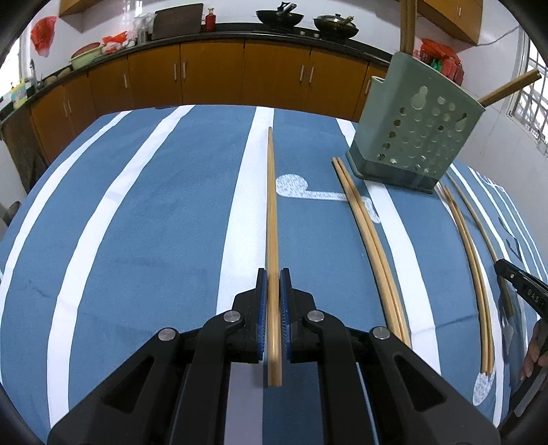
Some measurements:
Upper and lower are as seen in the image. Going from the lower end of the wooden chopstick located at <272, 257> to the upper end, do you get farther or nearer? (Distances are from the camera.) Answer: Farther.
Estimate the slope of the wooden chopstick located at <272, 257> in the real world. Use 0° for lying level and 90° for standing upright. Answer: 3 deg.
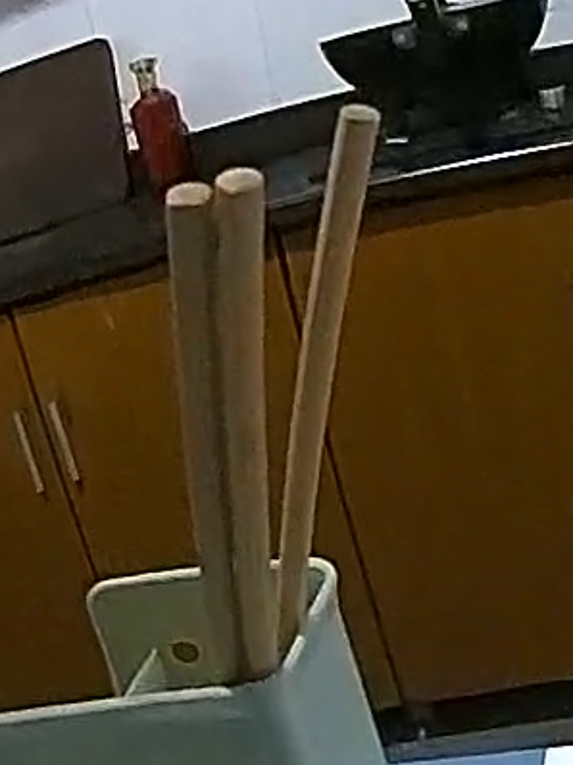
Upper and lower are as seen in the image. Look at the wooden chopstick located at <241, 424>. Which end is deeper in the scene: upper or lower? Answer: The lower end.
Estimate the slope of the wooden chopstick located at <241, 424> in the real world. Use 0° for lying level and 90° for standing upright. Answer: 62 deg.
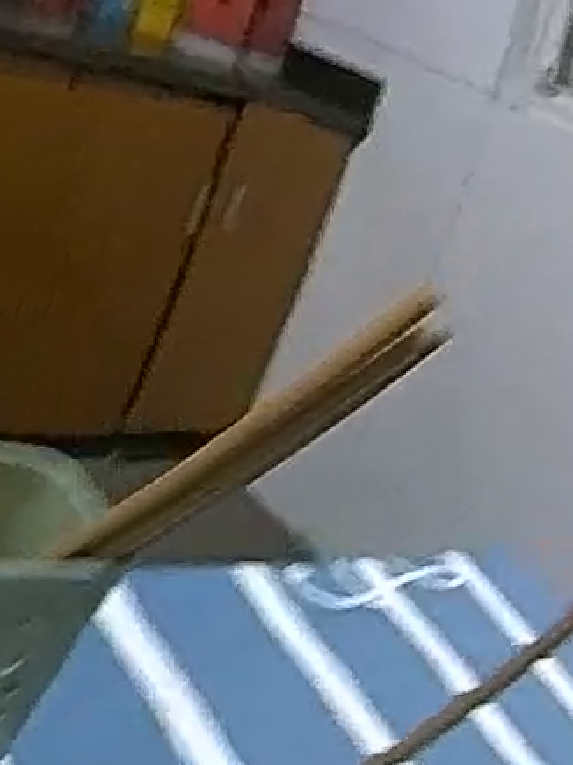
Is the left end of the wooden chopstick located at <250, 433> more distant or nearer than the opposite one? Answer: More distant.
